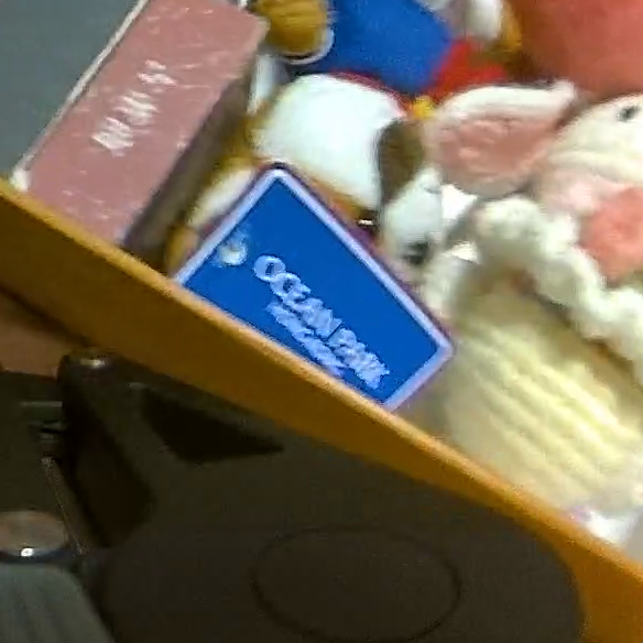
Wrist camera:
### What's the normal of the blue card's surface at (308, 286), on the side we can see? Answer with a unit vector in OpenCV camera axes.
(0.25, 0.32, -0.91)

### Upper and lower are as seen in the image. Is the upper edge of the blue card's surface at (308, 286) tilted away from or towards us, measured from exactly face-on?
Towards

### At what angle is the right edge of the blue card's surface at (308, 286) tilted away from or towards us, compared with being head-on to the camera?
Away by 14 deg

